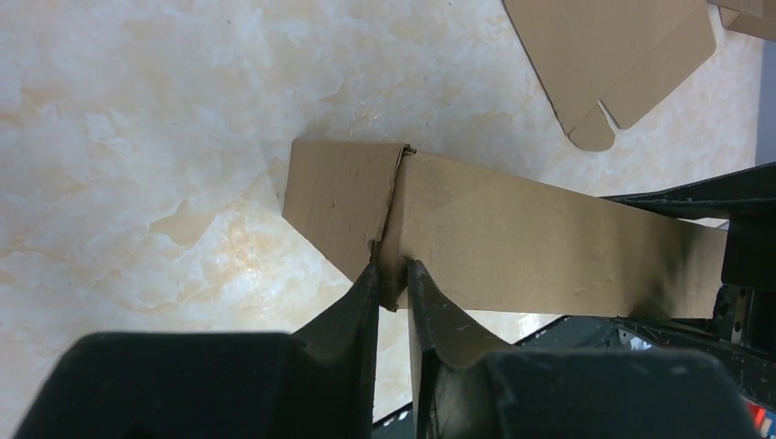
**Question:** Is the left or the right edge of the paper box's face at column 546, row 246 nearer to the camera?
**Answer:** the left edge

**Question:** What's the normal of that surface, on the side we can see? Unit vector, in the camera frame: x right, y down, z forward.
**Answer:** [0.44, 0.10, -0.89]

